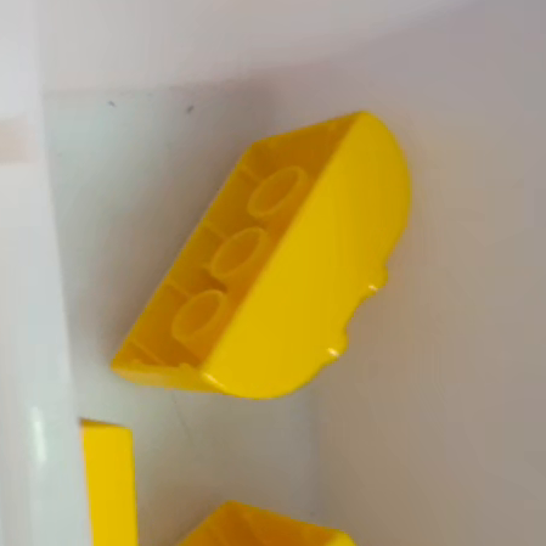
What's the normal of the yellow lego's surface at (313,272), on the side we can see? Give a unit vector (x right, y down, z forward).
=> x=0.64, y=-0.07, z=-0.76
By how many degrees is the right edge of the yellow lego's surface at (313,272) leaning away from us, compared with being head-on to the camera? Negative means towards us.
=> 42
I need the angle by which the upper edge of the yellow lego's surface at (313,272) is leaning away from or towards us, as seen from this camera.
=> 5° away from us
